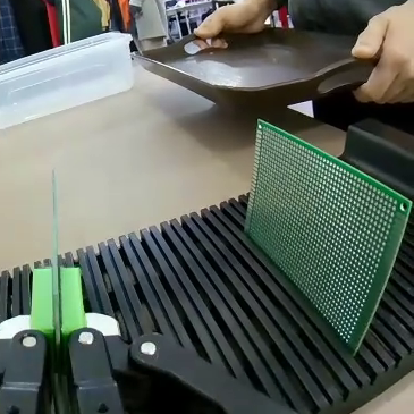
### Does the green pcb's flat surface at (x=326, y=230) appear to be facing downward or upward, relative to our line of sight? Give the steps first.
Normal (right, down, forward): [-0.90, 0.10, -0.42]
Result: Down

